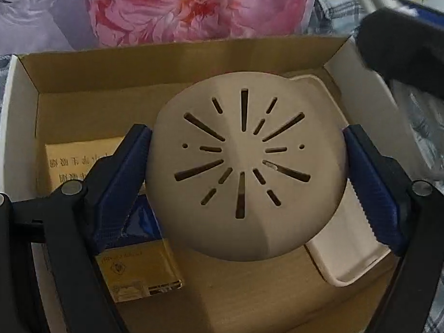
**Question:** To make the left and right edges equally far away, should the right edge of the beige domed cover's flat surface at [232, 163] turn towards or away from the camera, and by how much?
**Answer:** turn it away from the camera by 6 degrees

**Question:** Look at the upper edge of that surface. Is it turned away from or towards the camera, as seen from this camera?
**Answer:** away

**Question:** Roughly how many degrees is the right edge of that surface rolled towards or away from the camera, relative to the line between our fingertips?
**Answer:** towards by 4 degrees

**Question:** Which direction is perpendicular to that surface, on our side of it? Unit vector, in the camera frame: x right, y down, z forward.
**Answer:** [-0.12, -0.40, -0.91]

